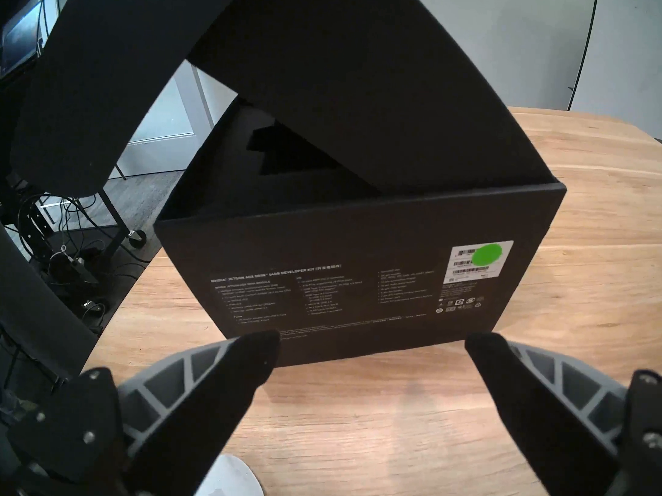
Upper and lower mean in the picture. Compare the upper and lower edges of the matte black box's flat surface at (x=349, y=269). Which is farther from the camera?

lower

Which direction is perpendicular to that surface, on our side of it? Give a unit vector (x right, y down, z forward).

x=0.06, y=0.68, z=-0.73

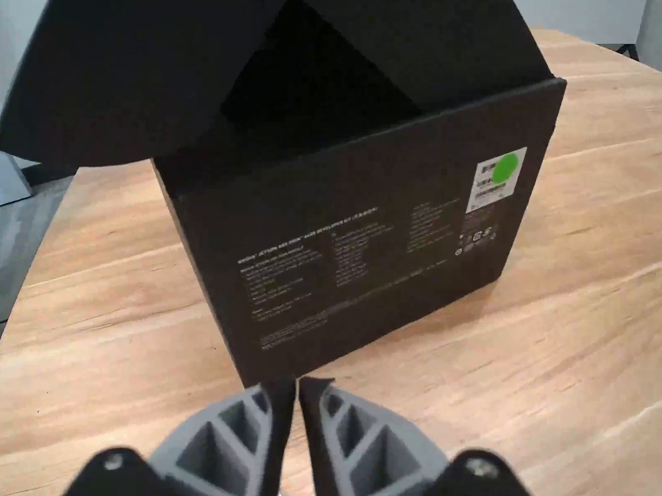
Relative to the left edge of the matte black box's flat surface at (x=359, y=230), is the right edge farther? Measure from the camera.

yes

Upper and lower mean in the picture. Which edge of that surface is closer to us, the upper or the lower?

upper

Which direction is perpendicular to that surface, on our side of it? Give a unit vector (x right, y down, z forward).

x=0.49, y=0.59, z=-0.65

